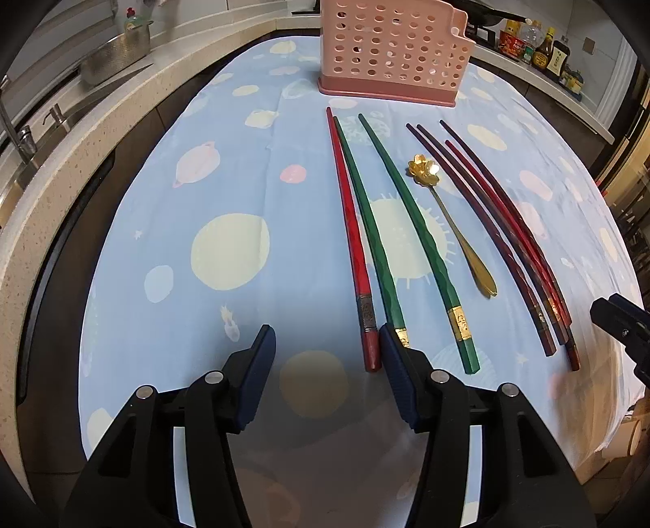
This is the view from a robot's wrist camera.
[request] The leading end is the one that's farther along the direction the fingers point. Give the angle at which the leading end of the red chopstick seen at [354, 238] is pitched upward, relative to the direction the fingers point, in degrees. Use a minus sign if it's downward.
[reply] 48
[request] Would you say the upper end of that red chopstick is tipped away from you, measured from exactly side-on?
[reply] yes
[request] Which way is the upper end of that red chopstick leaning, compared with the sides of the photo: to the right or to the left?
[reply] left
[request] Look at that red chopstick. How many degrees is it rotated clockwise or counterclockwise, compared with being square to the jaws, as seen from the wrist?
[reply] 7° CCW
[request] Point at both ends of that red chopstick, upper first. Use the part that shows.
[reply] [328, 107] and [374, 371]
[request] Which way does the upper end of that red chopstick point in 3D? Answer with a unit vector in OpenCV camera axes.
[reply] (-0.09, -0.89, 0.45)
